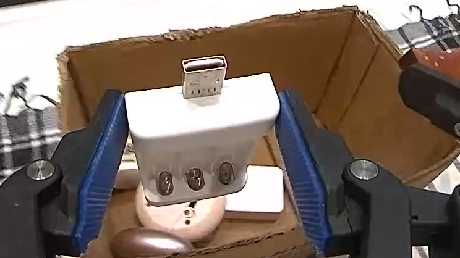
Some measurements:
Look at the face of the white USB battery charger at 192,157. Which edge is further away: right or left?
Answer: The right edge.
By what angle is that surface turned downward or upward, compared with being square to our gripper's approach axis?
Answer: 18° downward.
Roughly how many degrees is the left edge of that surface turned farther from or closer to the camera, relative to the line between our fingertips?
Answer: 7° closer to the camera.
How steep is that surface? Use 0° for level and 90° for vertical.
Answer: 83°.
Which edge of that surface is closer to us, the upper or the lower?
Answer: The upper edge.
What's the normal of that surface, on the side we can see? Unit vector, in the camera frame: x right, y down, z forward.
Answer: [0.18, 0.79, -0.59]
